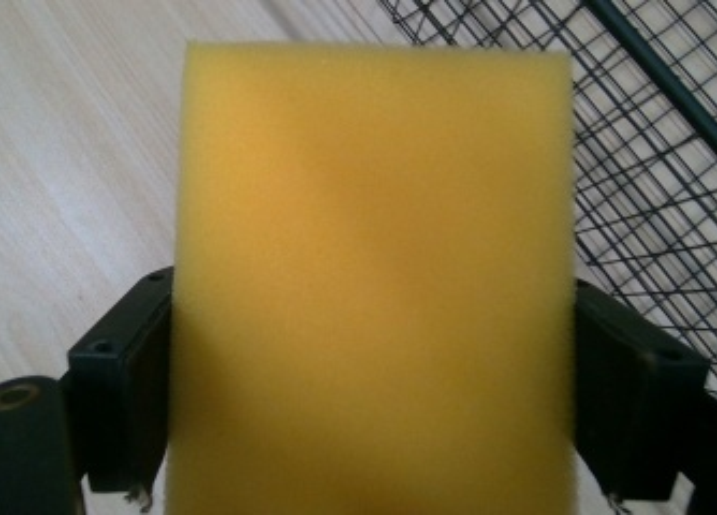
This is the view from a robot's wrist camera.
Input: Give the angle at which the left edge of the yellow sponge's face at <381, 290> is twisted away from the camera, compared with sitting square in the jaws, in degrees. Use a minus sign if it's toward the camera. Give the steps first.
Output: Normal (right, down, forward): [0.11, -0.02, -0.99]
Line between the fingertips: [0.99, 0.01, 0.10]
Result: 0
